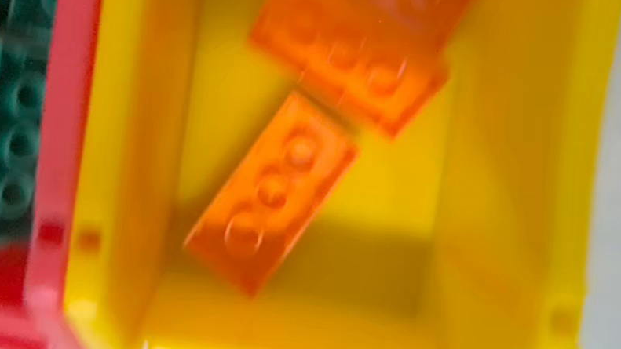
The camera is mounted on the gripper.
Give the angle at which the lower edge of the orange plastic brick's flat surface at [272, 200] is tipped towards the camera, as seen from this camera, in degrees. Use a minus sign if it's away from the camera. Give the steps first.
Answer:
Normal (right, down, forward): [0.08, 0.07, -0.99]
Result: -7
